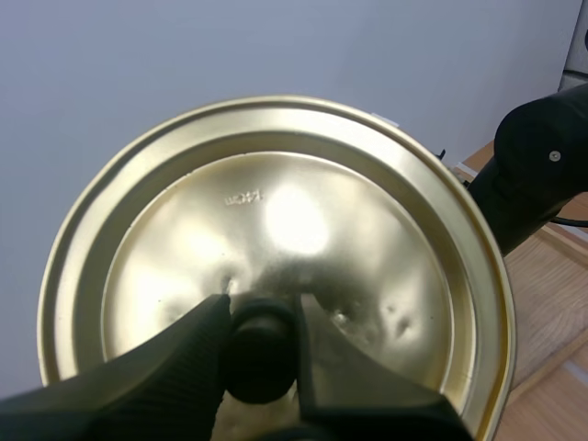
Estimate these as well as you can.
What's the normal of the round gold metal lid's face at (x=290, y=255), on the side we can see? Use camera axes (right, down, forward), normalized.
x=-0.05, y=-0.01, z=-1.00
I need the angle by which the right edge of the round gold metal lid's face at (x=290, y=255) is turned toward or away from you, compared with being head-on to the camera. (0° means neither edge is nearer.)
3° toward me.
